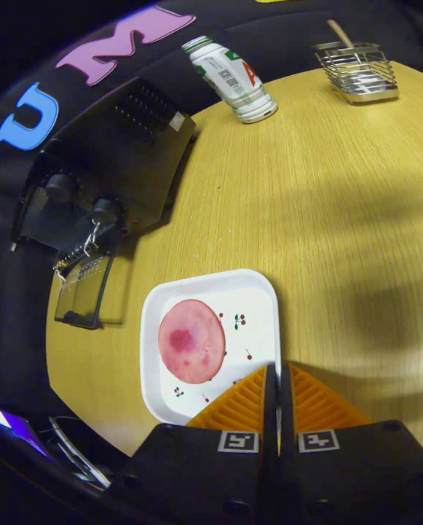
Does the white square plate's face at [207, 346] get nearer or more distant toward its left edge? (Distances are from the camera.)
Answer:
more distant
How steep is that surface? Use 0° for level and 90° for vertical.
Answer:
5 deg
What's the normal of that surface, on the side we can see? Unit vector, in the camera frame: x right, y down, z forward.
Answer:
x=-0.58, y=-0.31, z=-0.75
